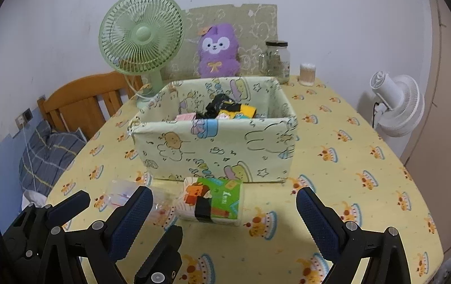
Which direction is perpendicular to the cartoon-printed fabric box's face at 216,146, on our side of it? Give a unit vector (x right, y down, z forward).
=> x=-0.06, y=0.62, z=-0.79
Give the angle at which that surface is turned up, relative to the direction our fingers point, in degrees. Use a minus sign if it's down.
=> -22
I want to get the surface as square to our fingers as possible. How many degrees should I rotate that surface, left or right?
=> Turn it 4 deg right.
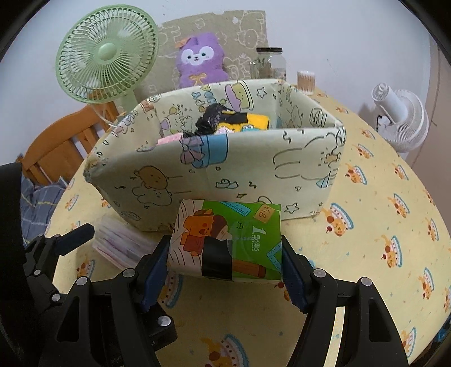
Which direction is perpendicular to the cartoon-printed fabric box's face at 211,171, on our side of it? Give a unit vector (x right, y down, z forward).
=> x=0.06, y=0.71, z=-0.70
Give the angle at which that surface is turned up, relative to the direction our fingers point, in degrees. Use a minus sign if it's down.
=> -34
